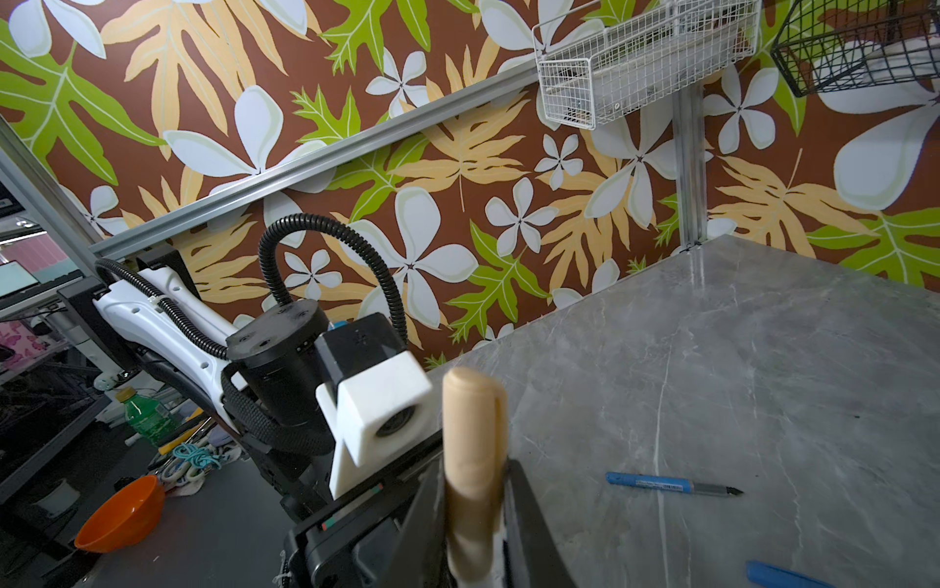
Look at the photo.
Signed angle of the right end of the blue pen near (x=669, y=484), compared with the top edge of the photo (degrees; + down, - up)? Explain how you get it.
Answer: Ends: right (x=743, y=493); left (x=606, y=476)
Result: 7
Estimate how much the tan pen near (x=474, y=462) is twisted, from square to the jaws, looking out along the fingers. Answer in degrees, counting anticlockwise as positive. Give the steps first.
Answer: Ends: upper (x=477, y=367); lower (x=471, y=581)
Axis, lower to upper (right, down, forward): (0.03, -0.99, -0.13)
Fingers: (-0.01, -0.45, 0.89)
Result: -2
